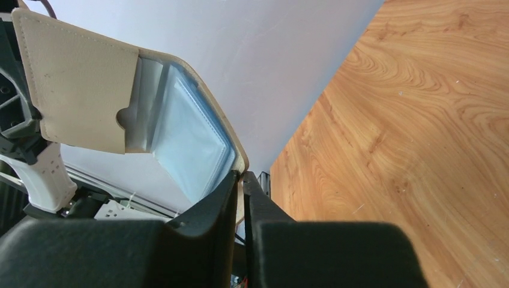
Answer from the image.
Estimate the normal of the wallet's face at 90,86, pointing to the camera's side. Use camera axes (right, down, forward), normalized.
[-0.02, 0.63, -0.78]
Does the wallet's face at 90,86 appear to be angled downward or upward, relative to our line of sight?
down
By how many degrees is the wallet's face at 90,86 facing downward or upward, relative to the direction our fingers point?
up by 11°
